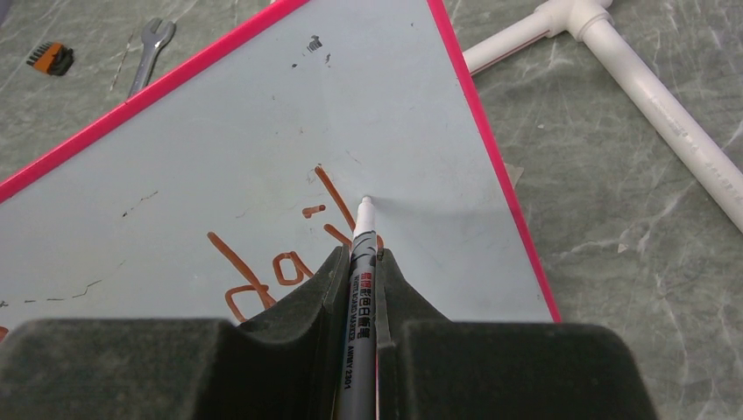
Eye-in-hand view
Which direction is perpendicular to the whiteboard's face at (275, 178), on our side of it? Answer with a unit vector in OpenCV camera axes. (0.23, 0.50, -0.83)
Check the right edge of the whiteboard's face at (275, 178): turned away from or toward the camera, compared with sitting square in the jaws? Away
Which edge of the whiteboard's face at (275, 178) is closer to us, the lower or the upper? Upper
